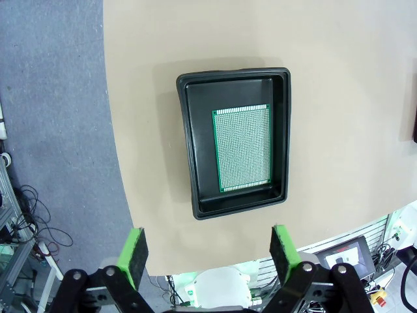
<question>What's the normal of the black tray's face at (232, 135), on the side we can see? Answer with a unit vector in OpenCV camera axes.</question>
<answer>x=0.20, y=0.36, z=-0.91</answer>
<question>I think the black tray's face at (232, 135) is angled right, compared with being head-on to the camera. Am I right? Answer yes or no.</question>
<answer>Yes.</answer>
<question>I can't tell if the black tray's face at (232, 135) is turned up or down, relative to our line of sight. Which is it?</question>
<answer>Down.</answer>
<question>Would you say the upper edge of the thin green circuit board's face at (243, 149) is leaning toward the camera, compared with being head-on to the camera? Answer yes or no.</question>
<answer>Yes.</answer>
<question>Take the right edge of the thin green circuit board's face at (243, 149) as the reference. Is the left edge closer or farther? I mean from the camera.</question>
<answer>Closer.</answer>
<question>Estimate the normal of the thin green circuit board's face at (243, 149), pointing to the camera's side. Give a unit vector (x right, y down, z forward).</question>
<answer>x=0.19, y=0.36, z=-0.91</answer>
